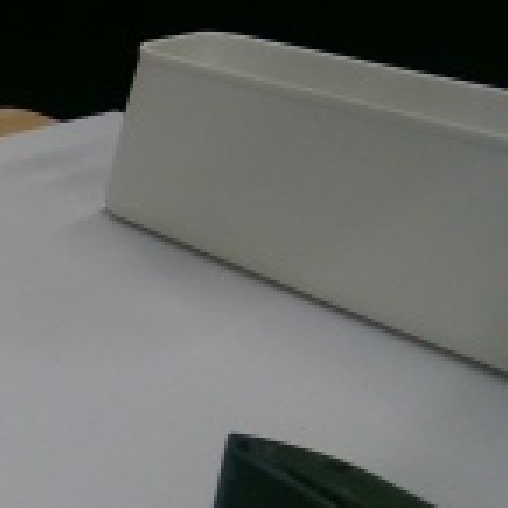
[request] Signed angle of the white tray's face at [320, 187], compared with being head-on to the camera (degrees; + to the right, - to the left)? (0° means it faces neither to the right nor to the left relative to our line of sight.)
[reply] -21
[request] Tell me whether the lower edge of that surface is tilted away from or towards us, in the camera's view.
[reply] away
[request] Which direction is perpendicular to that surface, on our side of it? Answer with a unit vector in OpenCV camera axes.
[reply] (-0.40, 0.25, -0.88)
